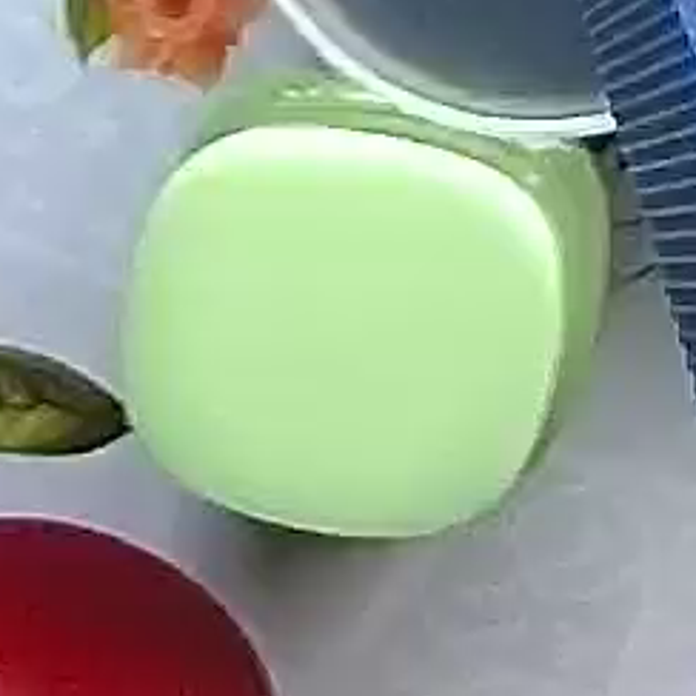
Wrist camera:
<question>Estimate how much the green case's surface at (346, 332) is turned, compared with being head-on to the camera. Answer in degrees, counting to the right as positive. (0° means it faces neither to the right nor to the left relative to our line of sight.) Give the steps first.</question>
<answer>Normal (right, down, forward): (-0.15, 0.23, -0.96)
Result: -9</answer>
